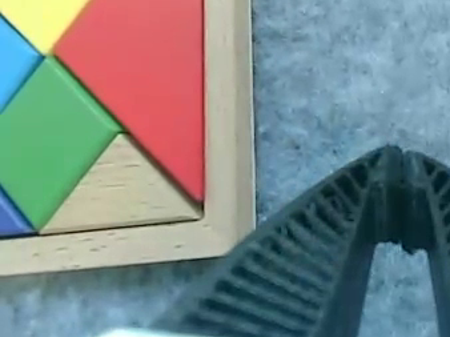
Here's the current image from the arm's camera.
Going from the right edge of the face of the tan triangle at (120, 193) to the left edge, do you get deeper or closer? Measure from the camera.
deeper
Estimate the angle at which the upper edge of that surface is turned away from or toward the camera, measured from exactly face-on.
0 degrees
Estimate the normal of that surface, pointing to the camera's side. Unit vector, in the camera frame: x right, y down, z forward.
x=-0.54, y=-0.02, z=-0.84
